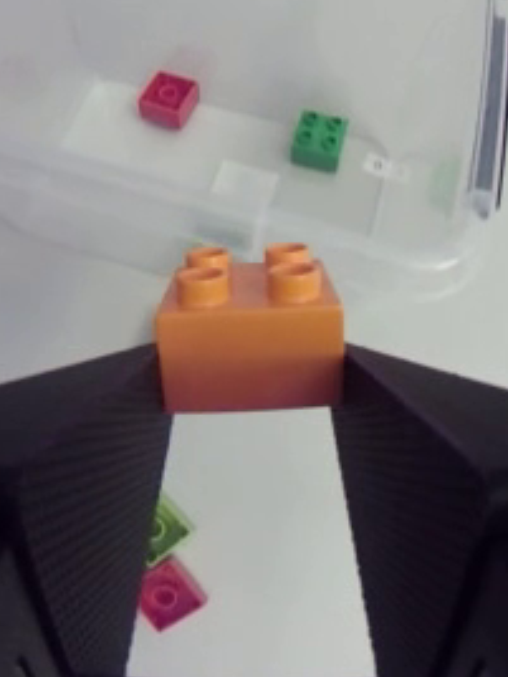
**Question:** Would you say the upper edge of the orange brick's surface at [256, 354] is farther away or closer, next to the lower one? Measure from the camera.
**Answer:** closer

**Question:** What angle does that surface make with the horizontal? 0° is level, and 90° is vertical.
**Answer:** 36 degrees

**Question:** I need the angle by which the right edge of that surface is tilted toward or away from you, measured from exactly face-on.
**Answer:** 0 degrees

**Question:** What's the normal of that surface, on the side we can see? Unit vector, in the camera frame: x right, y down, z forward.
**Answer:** x=0.00, y=0.39, z=-0.92

